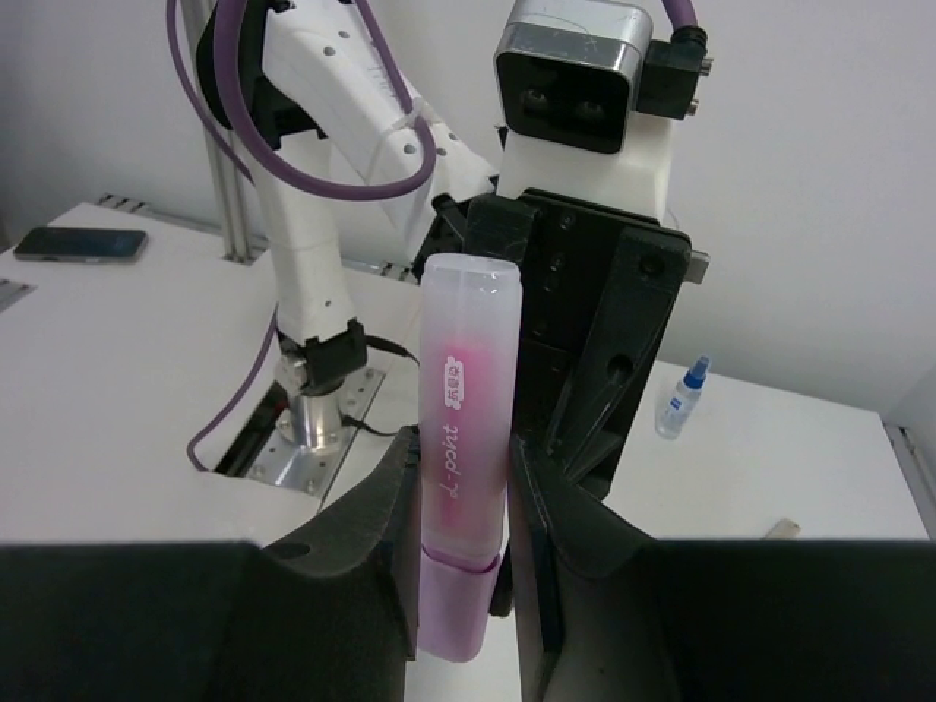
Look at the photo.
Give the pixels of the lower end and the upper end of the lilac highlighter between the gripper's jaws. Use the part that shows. (x=457, y=661) and (x=472, y=255)
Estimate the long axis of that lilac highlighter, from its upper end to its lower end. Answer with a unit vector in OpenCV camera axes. (-0.03, 0.90, 0.43)
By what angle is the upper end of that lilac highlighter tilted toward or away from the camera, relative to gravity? 18° away from the camera
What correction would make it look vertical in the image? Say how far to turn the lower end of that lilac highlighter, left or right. turn it 2° right
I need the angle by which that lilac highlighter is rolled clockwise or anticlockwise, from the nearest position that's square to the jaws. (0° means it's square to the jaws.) 3° clockwise
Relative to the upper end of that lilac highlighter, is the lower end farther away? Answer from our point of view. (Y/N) Y
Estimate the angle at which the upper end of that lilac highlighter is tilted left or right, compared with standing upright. 9° left
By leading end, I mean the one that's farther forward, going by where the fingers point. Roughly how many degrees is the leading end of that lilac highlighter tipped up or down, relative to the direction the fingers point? 67° up
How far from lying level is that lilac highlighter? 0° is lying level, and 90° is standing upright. 70°
